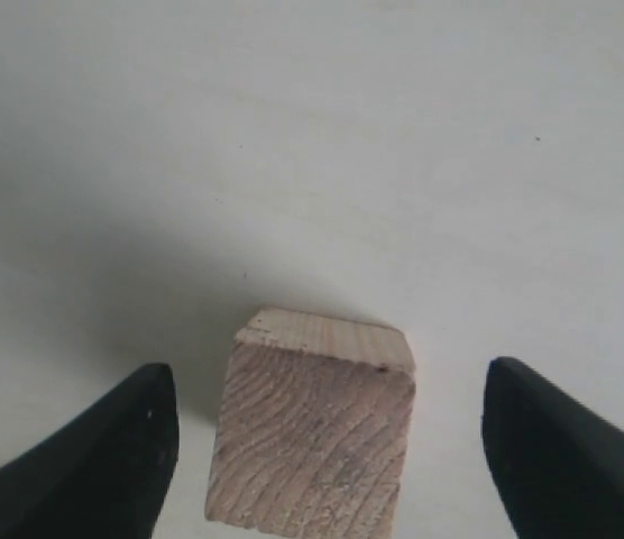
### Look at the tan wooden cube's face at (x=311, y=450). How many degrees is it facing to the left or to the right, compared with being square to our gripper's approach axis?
To the left by 5°.

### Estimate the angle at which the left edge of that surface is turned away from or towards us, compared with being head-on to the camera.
Away from us by 5°.

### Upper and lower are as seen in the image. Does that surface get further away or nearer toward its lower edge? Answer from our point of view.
Further away.

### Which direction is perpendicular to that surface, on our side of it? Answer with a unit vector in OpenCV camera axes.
[-0.08, 0.07, -0.99]

